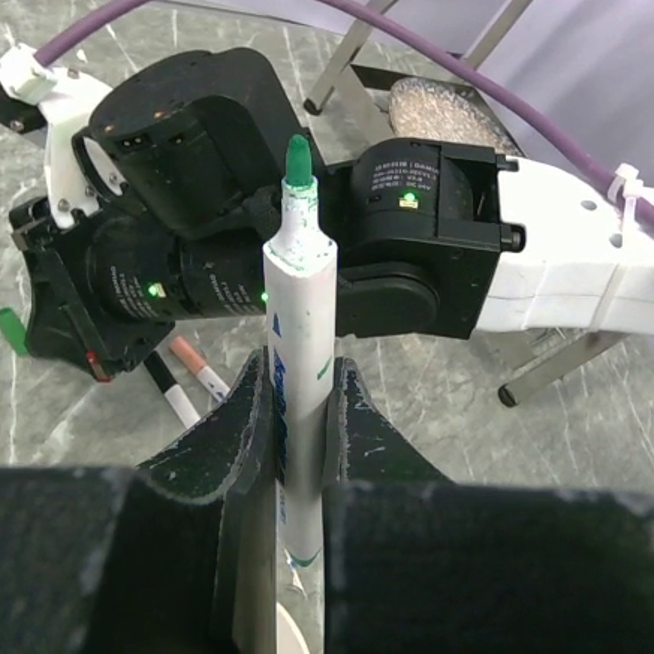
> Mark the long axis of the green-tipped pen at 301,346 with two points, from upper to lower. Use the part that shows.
300,136 and 304,567
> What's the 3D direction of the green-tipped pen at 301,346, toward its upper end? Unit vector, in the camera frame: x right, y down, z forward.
(0.01, -0.83, -0.56)
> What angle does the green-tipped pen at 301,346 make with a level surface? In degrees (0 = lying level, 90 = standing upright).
55 degrees
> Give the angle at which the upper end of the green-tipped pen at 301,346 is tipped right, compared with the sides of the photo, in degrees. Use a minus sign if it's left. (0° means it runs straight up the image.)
-1
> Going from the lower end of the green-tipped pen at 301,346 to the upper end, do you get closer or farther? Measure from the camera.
Closer
